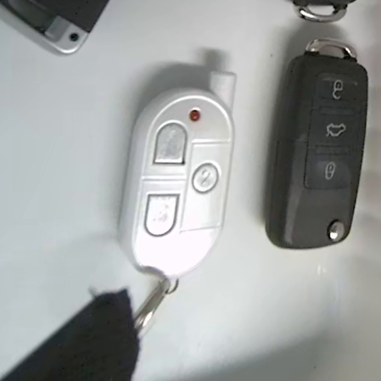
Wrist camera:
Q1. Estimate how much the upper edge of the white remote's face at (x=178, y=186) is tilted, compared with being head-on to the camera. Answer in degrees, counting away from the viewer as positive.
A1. -13

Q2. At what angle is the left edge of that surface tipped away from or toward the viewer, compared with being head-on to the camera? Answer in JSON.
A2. {"direction": "toward", "degrees": 16}

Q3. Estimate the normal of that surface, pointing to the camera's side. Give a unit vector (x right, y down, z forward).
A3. [0.29, 0.23, -0.93]

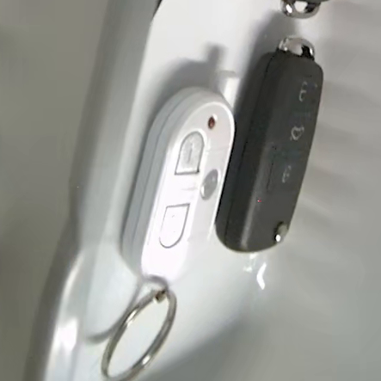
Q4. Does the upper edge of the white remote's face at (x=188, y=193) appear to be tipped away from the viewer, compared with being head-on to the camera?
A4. No.

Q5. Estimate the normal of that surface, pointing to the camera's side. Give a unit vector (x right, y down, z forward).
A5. [0.69, 0.44, -0.58]

